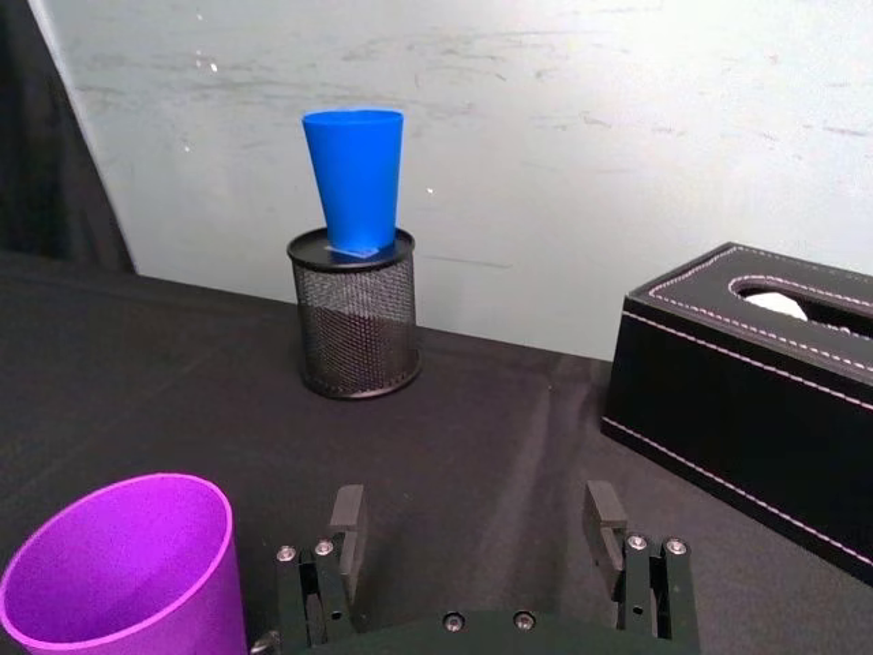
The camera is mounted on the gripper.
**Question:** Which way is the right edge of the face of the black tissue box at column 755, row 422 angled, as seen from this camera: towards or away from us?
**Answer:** Towards.

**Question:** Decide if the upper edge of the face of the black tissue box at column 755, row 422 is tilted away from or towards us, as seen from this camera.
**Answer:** Towards.

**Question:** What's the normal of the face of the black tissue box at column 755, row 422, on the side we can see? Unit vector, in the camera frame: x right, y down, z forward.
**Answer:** (-0.75, 0.34, -0.57)

